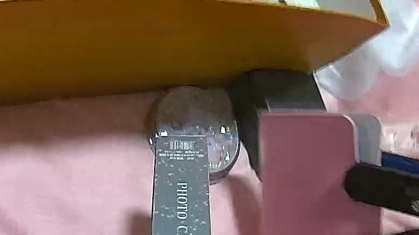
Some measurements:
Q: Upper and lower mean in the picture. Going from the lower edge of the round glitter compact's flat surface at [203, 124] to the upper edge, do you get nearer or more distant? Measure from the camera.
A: More distant
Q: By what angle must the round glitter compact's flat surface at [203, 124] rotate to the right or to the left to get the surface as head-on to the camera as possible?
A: Turn it to the left by 33°
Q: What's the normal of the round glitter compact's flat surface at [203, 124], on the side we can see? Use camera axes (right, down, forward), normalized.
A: [0.52, -0.39, -0.76]
